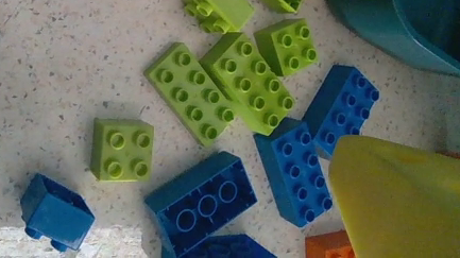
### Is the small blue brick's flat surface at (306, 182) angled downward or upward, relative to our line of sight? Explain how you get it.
Normal (right, down, forward): [0.53, 0.16, -0.83]
Result: downward

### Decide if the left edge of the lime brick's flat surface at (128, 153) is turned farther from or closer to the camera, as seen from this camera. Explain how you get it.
Normal (right, down, forward): [0.56, 0.13, -0.82]
Result: closer to the camera

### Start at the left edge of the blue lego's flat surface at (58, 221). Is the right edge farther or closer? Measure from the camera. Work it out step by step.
Normal (right, down, forward): [0.56, 0.20, -0.81]
Result: farther

